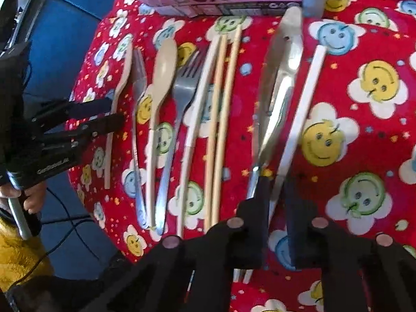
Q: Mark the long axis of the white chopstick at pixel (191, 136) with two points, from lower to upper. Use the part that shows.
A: (179, 237) and (217, 36)
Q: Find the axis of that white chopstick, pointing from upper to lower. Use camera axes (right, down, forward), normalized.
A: (-0.19, 0.97, 0.18)
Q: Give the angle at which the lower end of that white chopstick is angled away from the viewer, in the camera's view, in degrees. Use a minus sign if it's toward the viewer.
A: 7
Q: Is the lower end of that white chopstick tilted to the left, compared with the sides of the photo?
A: yes
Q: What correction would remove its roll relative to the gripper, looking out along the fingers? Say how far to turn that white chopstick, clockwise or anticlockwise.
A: turn it 13 degrees anticlockwise
